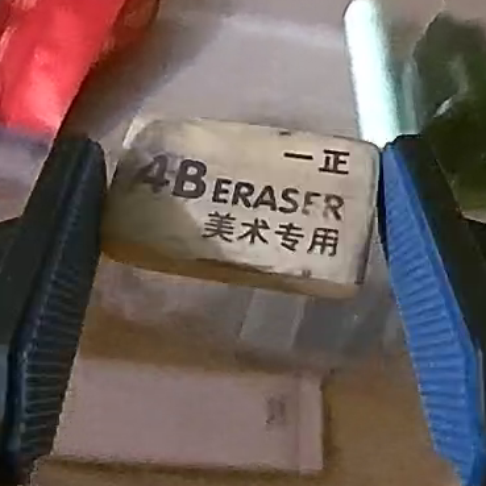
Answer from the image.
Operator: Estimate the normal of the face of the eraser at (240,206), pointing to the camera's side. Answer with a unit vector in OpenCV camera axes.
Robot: [-0.02, -0.24, -0.97]
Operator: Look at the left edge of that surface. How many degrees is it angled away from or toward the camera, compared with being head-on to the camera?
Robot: 1° away from the camera
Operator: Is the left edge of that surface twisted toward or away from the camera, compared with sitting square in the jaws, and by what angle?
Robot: 2° away from the camera
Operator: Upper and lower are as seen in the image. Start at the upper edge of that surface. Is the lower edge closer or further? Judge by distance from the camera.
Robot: closer
